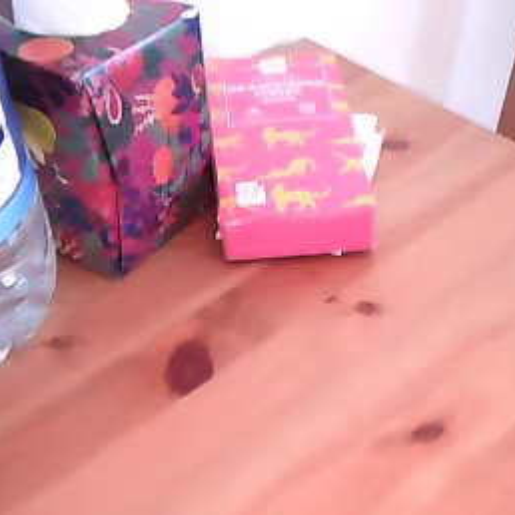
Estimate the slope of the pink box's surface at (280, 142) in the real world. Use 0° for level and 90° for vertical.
1°
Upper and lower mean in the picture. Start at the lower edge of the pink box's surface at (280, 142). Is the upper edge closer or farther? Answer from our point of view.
farther
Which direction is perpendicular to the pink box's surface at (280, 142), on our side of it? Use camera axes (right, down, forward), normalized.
x=-0.05, y=-0.78, z=-0.62
